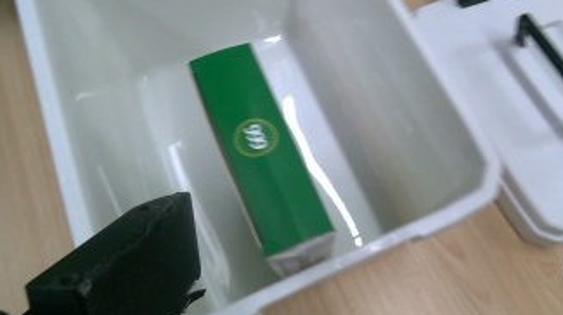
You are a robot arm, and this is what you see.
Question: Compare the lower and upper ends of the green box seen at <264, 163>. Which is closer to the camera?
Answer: the lower end

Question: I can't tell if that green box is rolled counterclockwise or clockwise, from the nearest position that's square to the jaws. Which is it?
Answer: counterclockwise

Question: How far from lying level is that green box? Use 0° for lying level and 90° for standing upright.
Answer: 3°

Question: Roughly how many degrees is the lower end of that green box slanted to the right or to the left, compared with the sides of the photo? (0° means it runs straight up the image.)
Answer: 24° to the right

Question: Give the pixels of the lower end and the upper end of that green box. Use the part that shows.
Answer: <309, 265> and <216, 52>

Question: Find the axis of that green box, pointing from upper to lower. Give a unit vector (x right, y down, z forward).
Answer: [0.37, 0.82, -0.44]

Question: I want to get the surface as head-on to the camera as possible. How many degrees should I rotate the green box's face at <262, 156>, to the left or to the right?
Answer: turn it 12° to the right

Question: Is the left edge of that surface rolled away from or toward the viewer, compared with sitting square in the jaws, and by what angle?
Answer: 1° toward the viewer

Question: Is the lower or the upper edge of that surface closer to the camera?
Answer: the lower edge

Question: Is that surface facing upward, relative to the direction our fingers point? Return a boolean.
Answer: true

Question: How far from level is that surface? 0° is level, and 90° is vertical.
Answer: 4°

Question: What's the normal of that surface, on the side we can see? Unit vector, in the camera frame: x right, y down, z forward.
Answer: [-0.14, -0.42, -0.90]

